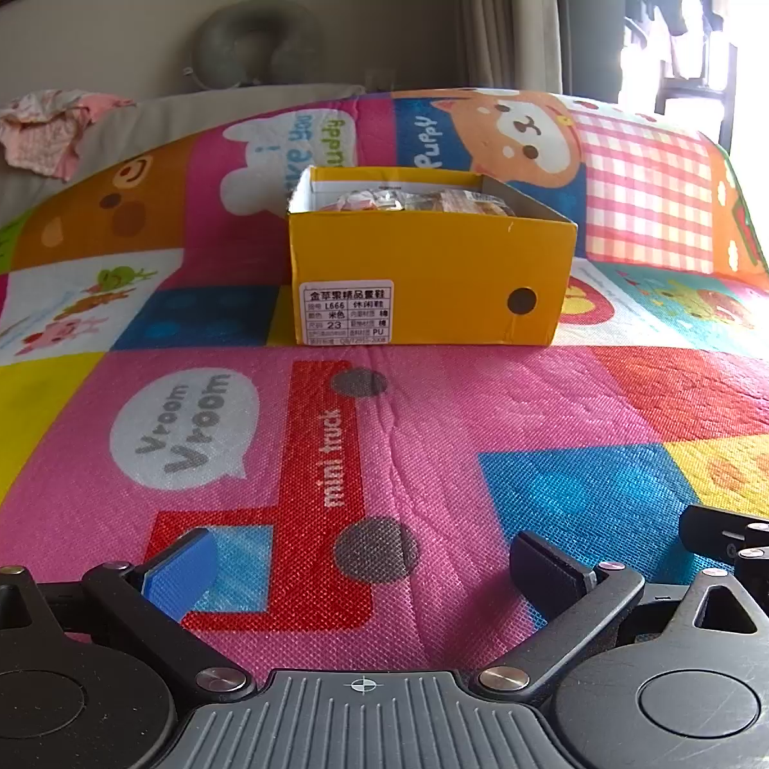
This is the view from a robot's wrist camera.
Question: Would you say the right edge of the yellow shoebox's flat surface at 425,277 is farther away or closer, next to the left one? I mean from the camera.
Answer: Farther away.

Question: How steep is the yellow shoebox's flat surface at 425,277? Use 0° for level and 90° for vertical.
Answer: 89°.

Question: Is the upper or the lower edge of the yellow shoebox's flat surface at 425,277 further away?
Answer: The lower edge.

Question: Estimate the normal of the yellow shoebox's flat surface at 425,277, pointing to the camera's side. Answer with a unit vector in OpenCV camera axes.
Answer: x=0.10, y=0.54, z=-0.84

